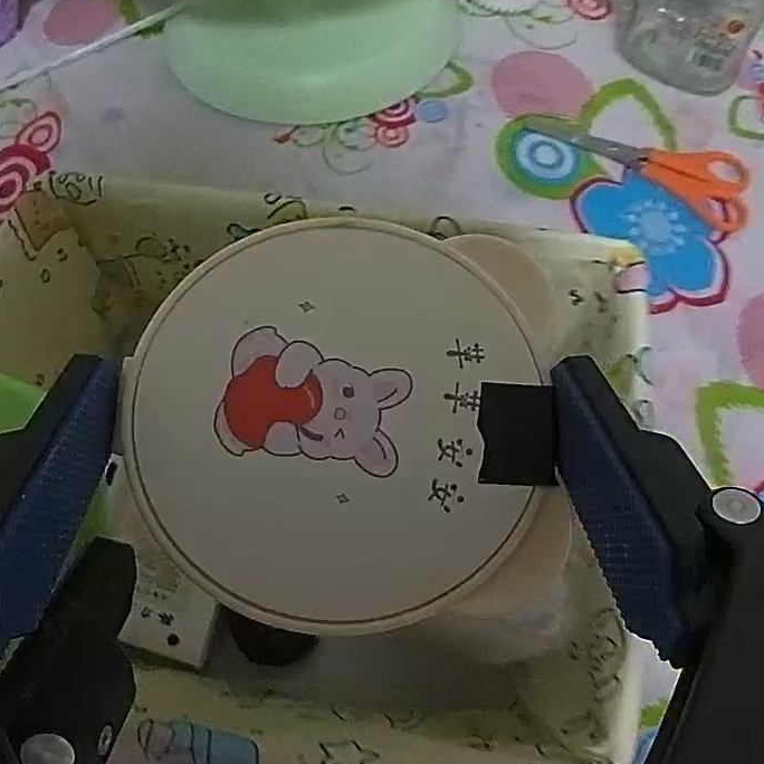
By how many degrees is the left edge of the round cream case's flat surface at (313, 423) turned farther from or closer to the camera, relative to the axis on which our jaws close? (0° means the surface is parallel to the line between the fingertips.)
2 degrees farther from the camera
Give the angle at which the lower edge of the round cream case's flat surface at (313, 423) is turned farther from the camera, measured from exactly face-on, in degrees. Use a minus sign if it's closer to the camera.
-9
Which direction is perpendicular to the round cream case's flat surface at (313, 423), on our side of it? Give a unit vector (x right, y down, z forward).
(0.03, -0.22, -0.98)
